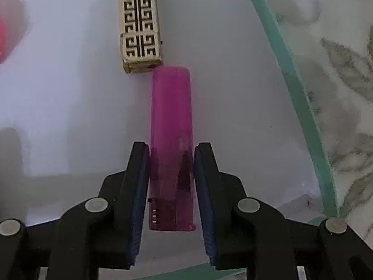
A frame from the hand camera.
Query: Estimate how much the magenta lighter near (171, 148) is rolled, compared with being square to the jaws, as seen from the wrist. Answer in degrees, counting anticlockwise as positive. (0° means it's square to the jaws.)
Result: -1
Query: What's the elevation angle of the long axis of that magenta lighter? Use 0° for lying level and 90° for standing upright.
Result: 6°
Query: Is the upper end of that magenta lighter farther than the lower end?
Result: yes
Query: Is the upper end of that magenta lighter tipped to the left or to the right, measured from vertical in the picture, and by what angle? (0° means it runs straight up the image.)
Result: right by 1°
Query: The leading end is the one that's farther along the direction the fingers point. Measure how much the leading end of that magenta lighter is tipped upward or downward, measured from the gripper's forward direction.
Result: up by 53°
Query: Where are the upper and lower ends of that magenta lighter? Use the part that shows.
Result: (172, 65) and (169, 231)
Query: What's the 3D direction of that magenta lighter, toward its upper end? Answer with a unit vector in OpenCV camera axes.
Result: [0.00, -0.99, 0.16]
